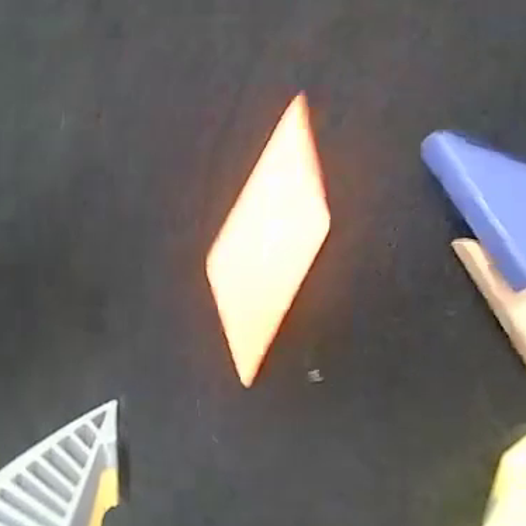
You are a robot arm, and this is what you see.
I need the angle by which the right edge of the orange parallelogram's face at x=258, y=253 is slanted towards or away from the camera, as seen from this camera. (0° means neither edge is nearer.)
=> Away by 7 degrees.
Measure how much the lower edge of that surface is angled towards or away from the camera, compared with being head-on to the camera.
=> Towards by 4 degrees.
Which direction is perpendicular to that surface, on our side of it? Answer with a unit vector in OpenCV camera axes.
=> (0.12, -0.05, -0.99)
